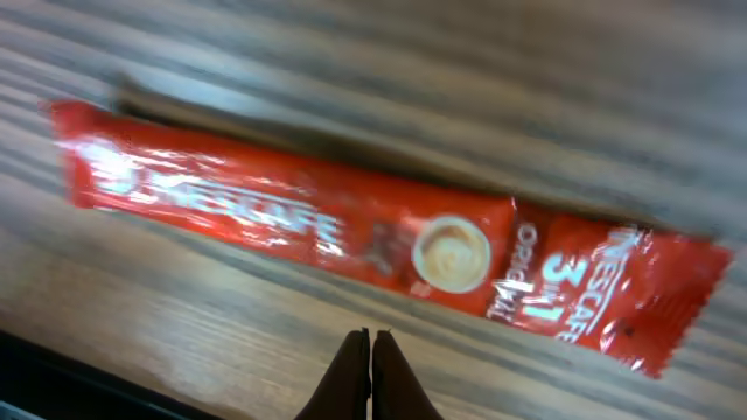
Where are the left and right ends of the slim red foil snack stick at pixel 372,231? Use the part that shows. 39,143 and 717,322
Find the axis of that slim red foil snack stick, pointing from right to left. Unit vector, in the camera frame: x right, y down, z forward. [-0.96, -0.25, 0.10]
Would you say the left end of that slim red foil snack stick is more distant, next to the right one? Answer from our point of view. Yep
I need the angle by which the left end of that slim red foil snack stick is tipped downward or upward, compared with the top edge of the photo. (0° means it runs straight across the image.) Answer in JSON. {"direction": "up", "degrees": 15}
